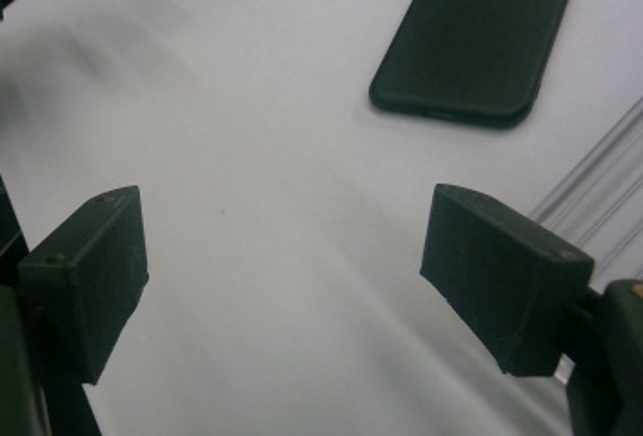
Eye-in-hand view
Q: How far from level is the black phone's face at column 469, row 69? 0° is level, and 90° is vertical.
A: 2 deg
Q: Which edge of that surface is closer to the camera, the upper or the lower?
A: the lower edge
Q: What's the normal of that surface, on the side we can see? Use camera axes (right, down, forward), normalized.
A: x=-0.18, y=-0.46, z=-0.87
